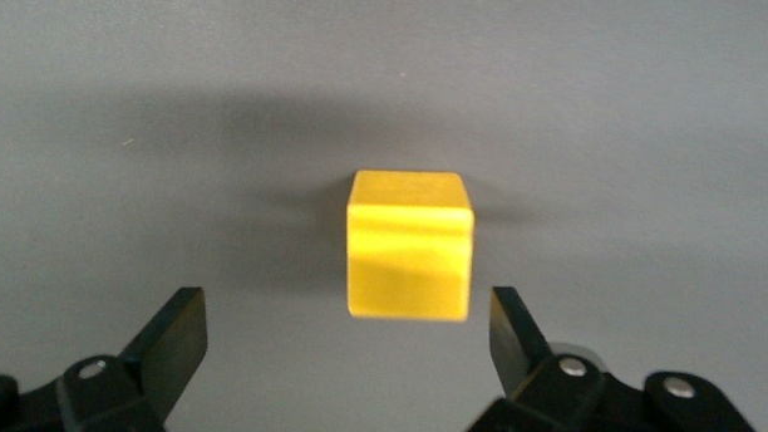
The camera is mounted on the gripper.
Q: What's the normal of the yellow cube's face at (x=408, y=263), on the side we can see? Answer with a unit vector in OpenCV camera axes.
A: (-0.02, 0.36, -0.93)
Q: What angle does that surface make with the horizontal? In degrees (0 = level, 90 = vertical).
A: 1°.
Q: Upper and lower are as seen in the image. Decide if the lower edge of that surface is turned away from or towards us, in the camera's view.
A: Away.
